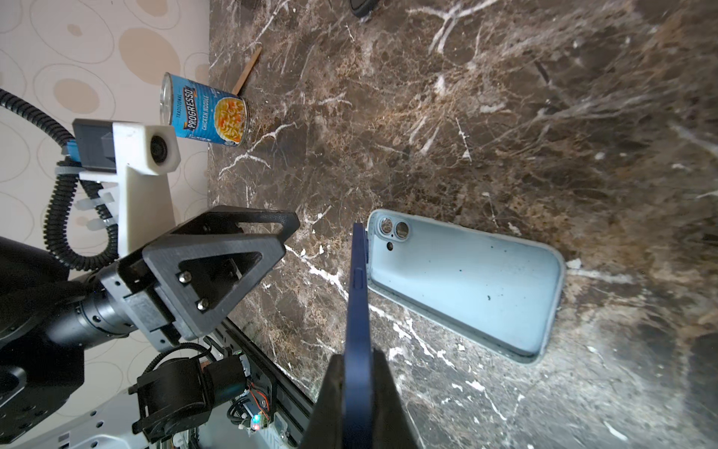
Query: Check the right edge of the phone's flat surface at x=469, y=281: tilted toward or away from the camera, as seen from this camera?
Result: Toward.
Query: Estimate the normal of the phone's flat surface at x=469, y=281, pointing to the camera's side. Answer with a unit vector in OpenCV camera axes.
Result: [-0.68, 0.03, -0.73]
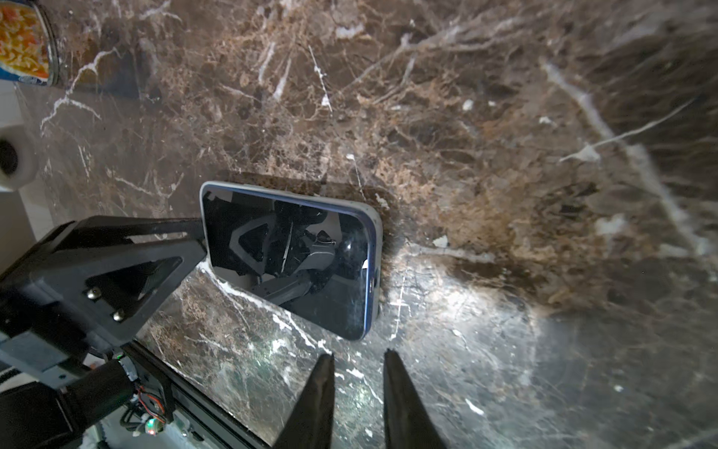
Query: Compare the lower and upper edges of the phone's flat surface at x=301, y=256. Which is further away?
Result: Lower.
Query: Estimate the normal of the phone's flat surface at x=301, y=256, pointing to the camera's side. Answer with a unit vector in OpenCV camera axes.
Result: [-0.48, 0.24, -0.84]
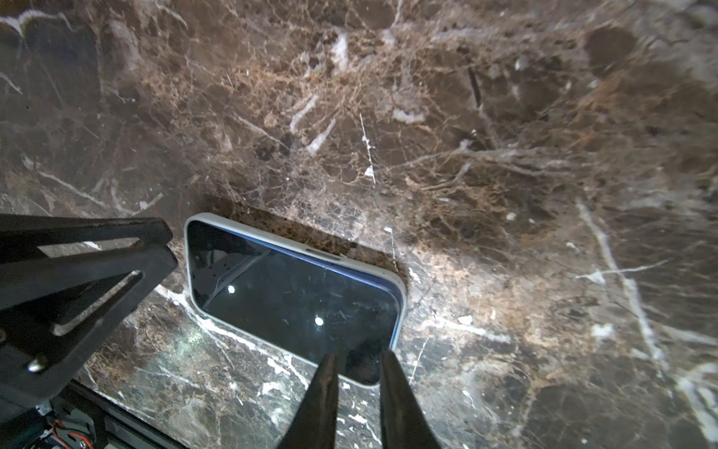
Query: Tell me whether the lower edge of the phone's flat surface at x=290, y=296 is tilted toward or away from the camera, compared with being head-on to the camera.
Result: Away.
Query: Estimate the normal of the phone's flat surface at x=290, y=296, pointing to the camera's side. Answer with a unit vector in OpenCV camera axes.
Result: [-0.29, 0.29, -0.91]
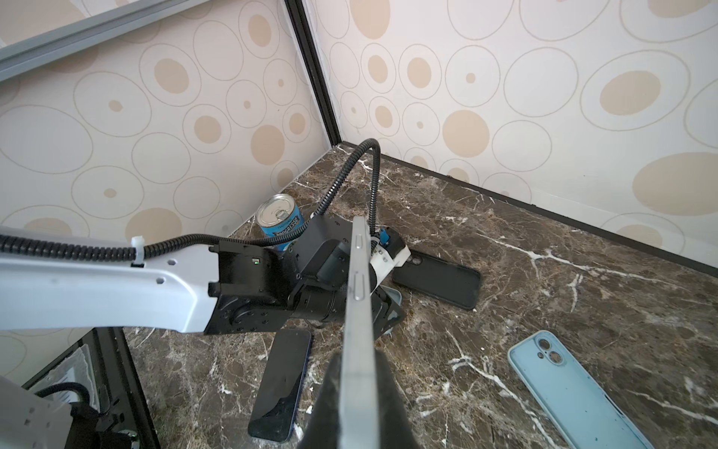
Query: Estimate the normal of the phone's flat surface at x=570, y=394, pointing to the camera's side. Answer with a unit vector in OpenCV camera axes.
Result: [-0.22, -0.64, -0.74]
